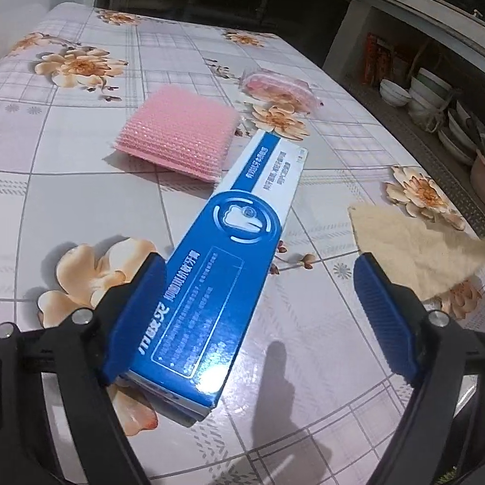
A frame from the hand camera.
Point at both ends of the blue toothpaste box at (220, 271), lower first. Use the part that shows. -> (163, 405) and (278, 135)
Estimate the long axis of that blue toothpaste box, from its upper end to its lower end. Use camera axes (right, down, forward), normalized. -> [-0.28, 0.71, -0.64]
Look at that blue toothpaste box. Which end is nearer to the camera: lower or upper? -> the lower end
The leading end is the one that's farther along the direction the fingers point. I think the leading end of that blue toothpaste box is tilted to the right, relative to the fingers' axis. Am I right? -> yes
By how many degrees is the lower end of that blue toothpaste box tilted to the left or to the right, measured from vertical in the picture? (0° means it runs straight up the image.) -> 23 degrees to the left
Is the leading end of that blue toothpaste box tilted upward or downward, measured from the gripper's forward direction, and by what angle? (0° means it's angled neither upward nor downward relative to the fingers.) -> 21 degrees upward
